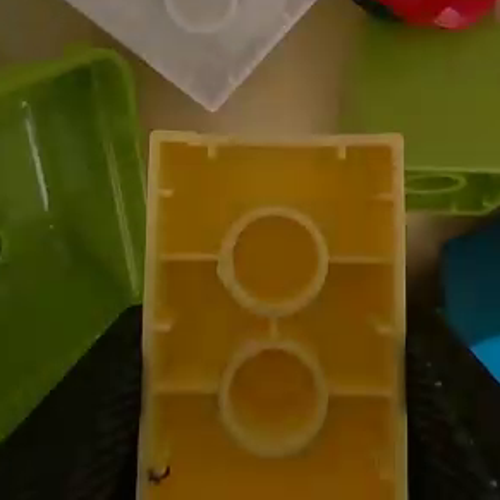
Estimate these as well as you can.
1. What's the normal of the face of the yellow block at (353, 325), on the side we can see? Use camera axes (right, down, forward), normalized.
[-0.01, 0.05, -1.00]
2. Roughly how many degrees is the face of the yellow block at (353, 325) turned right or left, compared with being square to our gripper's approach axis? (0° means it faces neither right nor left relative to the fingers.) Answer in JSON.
{"direction": "right", "degrees": 2}
